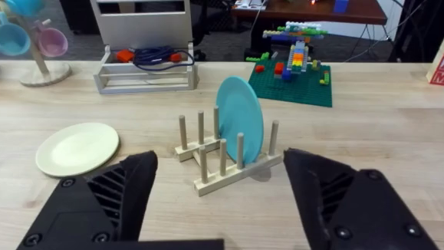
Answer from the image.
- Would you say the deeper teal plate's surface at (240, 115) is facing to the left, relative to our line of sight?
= yep
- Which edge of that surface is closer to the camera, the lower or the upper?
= upper
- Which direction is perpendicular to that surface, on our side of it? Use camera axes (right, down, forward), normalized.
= x=-0.90, y=0.17, z=-0.41
